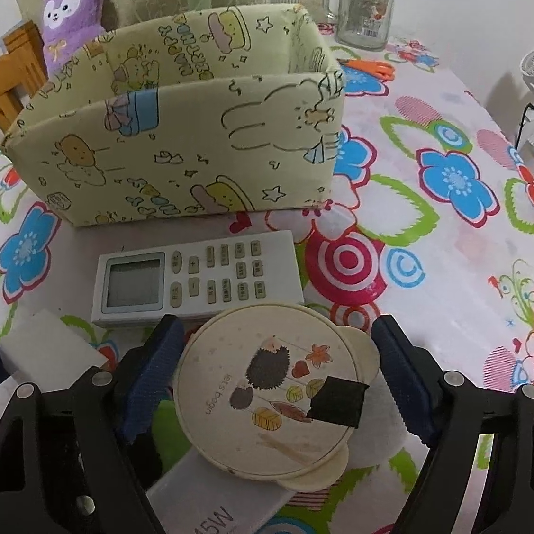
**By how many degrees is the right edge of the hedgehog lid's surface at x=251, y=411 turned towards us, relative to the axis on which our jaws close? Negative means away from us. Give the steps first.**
Normal (right, down, forward): (-0.07, -0.68, -0.73)
Line between the fingertips: (1.00, 0.00, -0.04)
Result: 3

